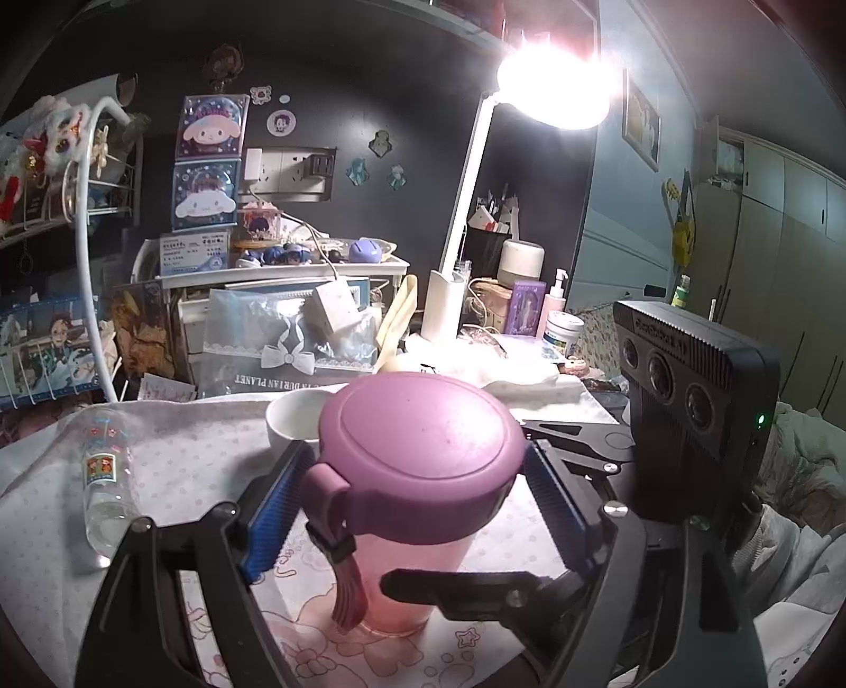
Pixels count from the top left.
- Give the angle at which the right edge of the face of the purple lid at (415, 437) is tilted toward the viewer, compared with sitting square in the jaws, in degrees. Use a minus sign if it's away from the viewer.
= -8
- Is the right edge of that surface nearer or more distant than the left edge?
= more distant
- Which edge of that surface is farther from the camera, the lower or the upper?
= upper
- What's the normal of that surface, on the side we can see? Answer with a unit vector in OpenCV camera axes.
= (0.15, -0.89, -0.43)
